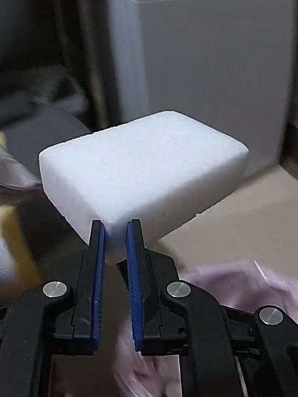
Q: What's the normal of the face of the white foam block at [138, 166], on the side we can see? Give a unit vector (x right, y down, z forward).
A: x=0.07, y=-0.74, z=-0.67
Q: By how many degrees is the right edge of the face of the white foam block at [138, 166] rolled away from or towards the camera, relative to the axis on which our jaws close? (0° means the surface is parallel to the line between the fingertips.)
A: 0°
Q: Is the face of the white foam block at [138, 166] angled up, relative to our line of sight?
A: yes
